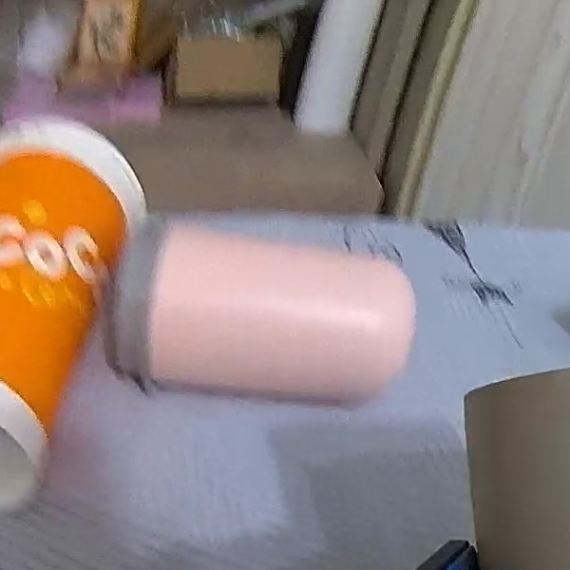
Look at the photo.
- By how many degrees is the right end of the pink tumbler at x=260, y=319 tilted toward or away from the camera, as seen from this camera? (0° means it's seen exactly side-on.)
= 6° away from the camera.
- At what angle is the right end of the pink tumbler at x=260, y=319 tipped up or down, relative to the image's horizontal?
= 10° down.
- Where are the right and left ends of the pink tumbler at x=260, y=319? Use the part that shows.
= x=412, y=346 and x=112, y=294
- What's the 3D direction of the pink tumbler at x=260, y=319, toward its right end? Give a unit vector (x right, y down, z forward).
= x=0.97, y=0.19, z=0.13
